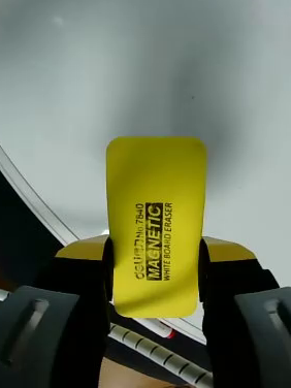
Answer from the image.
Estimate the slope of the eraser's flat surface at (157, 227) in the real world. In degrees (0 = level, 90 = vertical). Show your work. Normal (right, down, forward): x=-0.07, y=0.20, z=-0.98
Up: x=-0.04, y=0.23, z=-0.97
Result: 2 degrees
